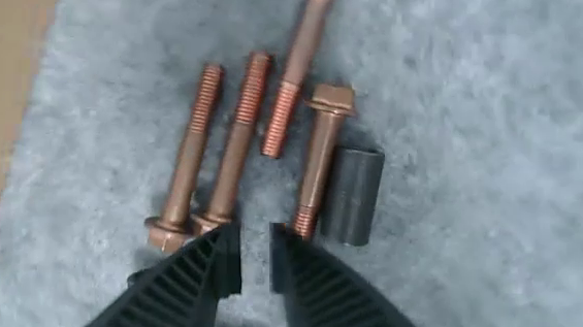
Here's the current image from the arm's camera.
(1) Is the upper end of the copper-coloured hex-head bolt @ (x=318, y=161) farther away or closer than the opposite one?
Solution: closer
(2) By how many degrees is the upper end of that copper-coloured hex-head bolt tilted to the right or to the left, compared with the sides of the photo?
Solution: right by 14 deg
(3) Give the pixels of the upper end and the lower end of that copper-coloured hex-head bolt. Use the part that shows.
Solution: (x=337, y=85) and (x=299, y=237)
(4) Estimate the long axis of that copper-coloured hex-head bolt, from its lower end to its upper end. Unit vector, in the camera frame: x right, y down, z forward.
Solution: [0.22, -0.95, -0.22]
